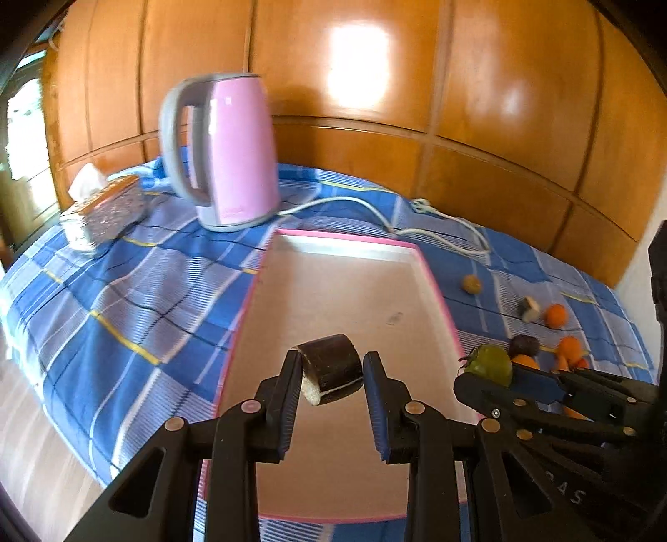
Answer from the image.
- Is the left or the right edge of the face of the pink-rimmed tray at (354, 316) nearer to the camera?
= left
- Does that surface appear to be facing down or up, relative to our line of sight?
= up
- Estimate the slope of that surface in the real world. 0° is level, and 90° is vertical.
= 2 deg
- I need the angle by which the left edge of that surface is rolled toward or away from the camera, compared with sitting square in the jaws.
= 6 deg toward
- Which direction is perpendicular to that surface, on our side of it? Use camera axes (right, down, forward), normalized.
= (0.12, -0.78, -0.61)
